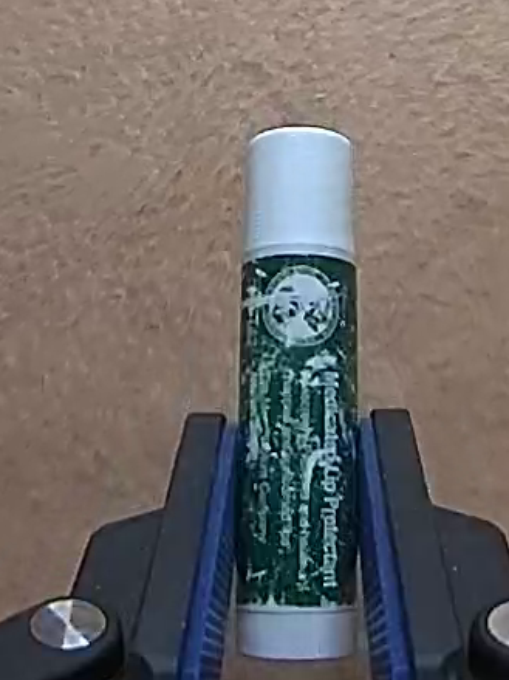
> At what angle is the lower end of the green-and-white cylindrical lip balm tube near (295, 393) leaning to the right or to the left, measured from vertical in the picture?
2 deg left.
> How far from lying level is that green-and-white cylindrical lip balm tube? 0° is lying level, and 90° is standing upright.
2 deg.
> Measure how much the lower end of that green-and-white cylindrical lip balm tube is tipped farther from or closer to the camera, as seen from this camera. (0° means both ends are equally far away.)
9 deg closer.
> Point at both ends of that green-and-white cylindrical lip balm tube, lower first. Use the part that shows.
(287, 658) and (302, 126)
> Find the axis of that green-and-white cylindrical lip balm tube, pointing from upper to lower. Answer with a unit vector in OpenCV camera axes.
x=-0.04, y=0.98, z=-0.19
